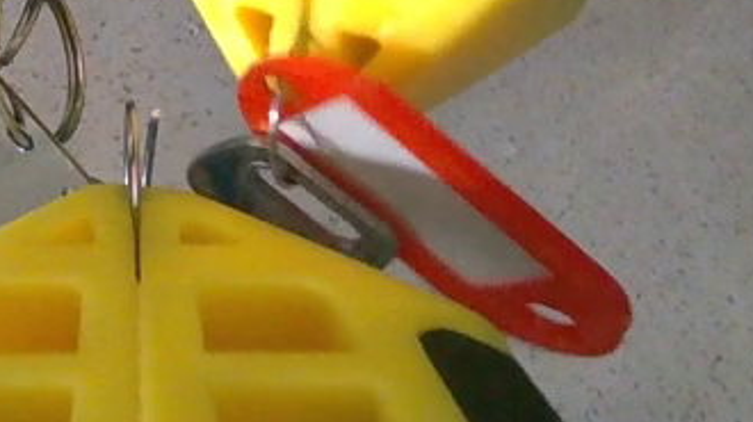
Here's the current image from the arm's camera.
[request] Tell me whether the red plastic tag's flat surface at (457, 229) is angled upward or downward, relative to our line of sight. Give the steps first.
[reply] Normal (right, down, forward): (-0.36, 0.72, -0.59)
Result: Downward
